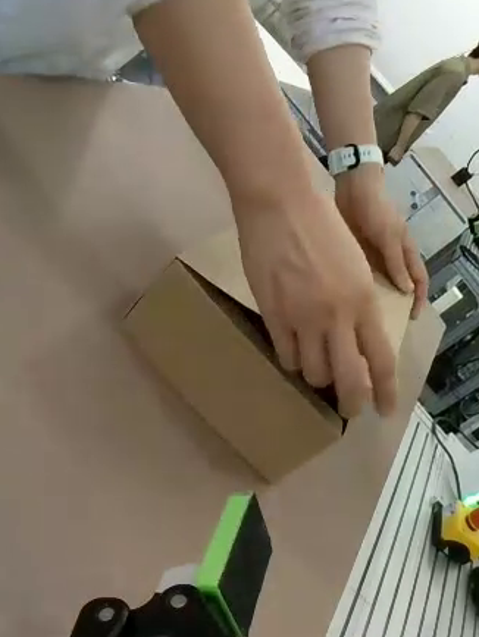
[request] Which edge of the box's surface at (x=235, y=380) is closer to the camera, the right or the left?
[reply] the right edge
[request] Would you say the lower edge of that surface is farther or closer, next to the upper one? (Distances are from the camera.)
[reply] farther
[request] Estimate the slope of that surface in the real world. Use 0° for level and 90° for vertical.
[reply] 90 deg
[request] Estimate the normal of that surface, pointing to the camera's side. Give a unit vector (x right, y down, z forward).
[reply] (-0.40, 0.36, -0.84)
